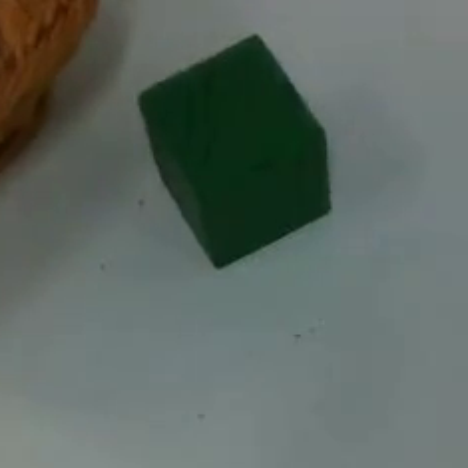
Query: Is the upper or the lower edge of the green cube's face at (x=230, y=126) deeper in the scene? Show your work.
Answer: Normal (right, down, forward): x=-0.11, y=-0.49, z=-0.87
Result: Upper
